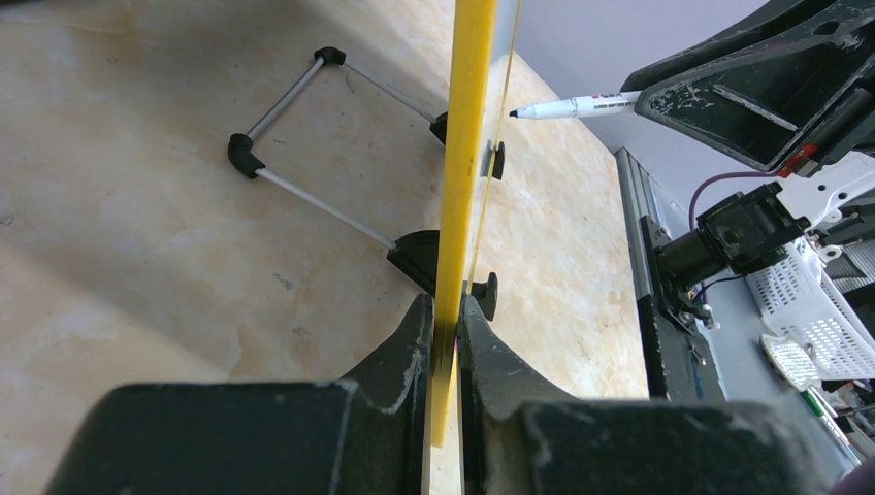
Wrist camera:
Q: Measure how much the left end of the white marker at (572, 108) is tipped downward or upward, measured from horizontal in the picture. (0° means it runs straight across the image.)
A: 6° downward
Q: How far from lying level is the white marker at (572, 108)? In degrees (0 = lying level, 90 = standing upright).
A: 43°
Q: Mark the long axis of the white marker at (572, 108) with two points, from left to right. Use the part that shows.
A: (510, 115) and (640, 101)
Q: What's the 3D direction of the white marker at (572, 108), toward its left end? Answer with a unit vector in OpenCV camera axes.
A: [-0.99, 0.11, 0.01]
